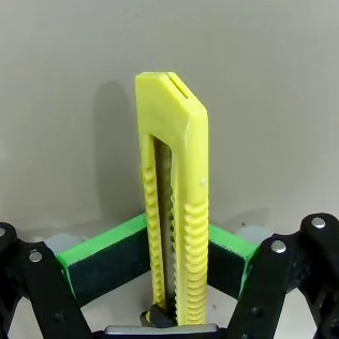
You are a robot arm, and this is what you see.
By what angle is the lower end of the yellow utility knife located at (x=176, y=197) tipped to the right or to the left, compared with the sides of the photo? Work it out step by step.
Ends: lower (x=179, y=325); upper (x=171, y=70)
Result: 2° right
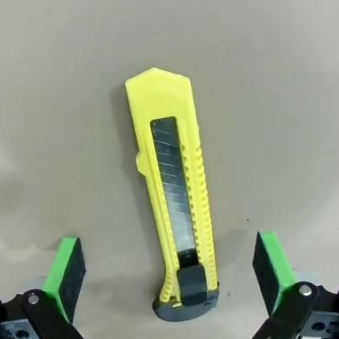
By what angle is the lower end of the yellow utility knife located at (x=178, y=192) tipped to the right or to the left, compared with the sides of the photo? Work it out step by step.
Ends: lower (x=200, y=317); upper (x=154, y=68)
Result: 10° right
